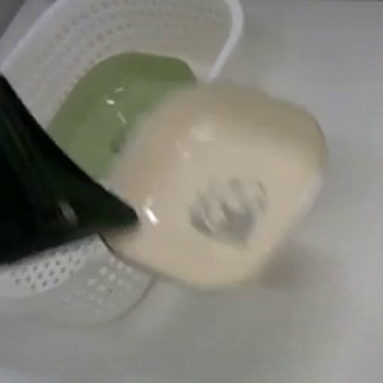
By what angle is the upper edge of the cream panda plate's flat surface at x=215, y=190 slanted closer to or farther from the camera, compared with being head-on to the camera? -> 29 deg farther
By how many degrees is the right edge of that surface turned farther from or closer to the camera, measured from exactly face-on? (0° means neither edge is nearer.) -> 27 deg closer
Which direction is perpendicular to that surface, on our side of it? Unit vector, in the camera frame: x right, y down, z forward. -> [-0.43, -0.45, -0.78]
